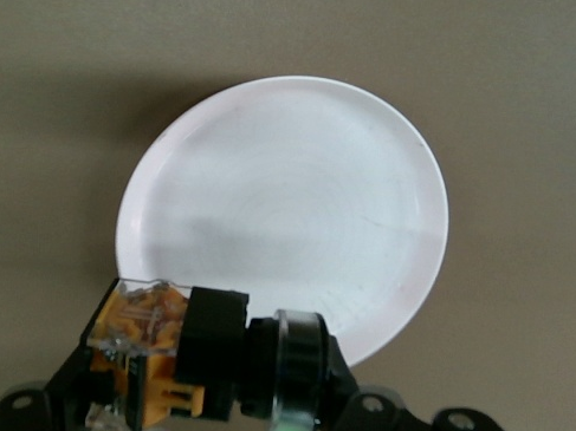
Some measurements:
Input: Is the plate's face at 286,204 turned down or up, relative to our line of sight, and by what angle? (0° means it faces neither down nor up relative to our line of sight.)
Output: Down by 20 deg.
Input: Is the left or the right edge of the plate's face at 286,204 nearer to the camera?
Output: The left edge.
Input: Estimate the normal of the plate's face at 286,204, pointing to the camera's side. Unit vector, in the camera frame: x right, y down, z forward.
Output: (0.20, 0.36, -0.91)
